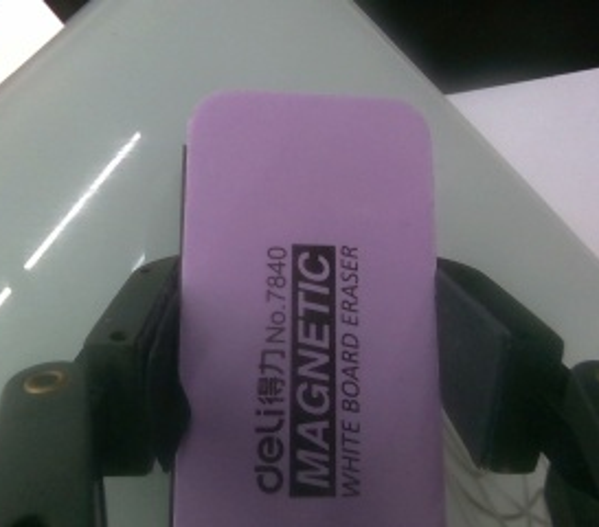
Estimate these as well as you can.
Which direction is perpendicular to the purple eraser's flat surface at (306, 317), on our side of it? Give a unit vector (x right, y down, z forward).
x=0.18, y=-0.08, z=-0.98
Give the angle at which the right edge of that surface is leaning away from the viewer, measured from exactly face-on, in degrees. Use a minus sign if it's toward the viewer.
11
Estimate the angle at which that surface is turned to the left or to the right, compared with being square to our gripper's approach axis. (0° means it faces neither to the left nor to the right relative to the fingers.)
Right by 6 degrees.
